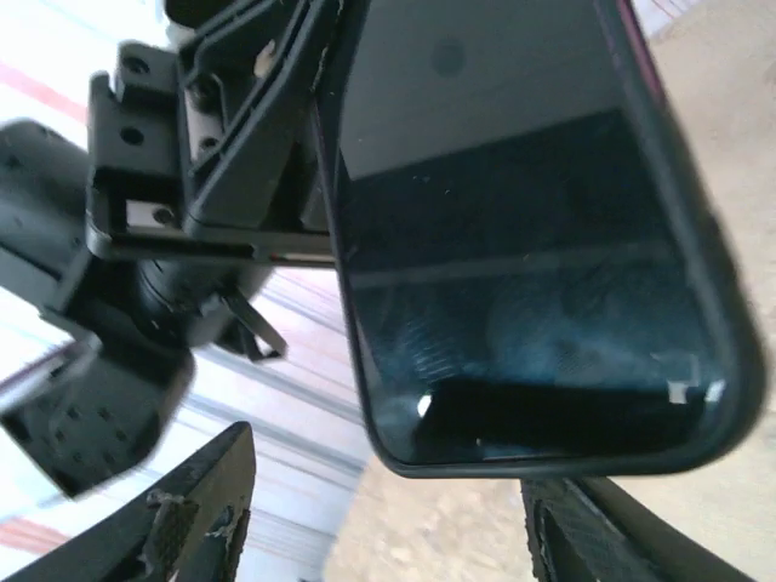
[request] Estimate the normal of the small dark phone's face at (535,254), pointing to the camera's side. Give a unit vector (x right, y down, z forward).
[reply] (-0.77, -0.04, -0.64)
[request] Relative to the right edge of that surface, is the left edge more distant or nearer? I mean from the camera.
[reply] More distant.
